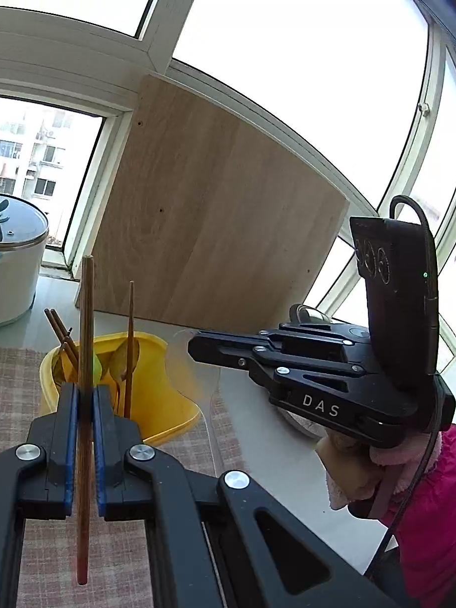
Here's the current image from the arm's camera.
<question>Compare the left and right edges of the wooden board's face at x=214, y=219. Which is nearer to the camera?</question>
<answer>Left</answer>
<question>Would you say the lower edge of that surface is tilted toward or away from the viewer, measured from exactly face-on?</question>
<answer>Away</answer>
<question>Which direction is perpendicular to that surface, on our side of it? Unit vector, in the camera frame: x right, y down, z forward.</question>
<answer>[0.48, 0.53, -0.70]</answer>
